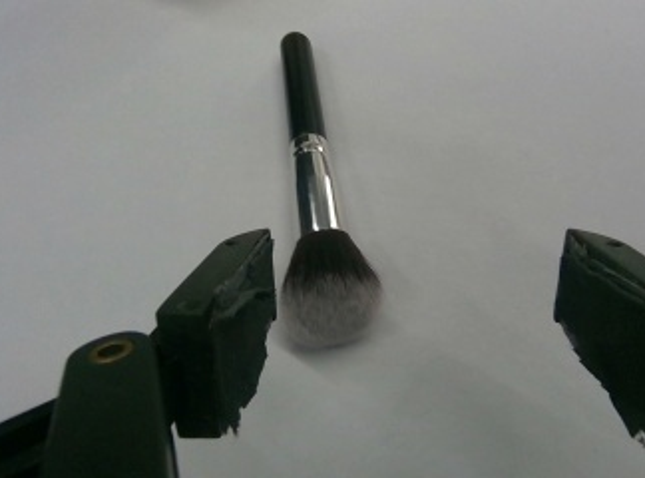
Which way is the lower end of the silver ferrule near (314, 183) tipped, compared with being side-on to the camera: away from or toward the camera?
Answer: toward
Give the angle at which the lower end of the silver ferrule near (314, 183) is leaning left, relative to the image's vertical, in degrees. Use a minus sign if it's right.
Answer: -9
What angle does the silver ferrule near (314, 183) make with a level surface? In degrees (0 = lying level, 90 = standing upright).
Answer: 4°
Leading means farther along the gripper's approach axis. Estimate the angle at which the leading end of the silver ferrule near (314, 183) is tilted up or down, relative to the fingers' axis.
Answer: 39° up
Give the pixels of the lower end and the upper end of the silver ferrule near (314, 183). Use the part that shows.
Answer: (321, 230) and (307, 133)
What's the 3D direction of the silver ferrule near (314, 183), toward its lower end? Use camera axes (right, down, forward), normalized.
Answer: (0.12, 0.82, -0.56)
